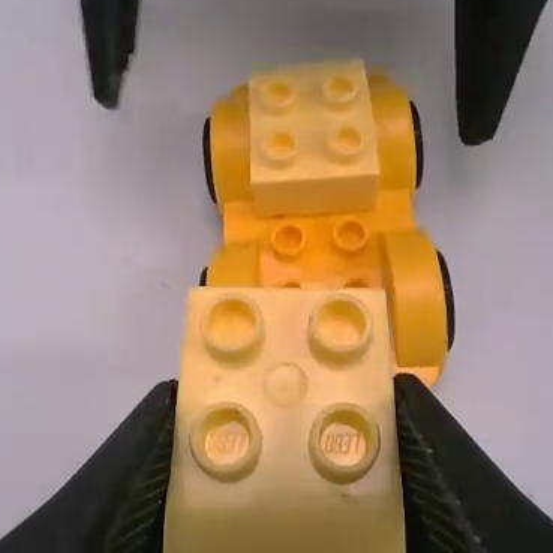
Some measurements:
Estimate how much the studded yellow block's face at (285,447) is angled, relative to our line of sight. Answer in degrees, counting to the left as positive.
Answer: 1
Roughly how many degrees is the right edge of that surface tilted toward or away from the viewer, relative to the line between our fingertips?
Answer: 0 degrees
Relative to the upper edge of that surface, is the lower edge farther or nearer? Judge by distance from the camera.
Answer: Nearer
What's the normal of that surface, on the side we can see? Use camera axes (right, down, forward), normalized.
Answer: (-0.03, -0.40, -0.91)
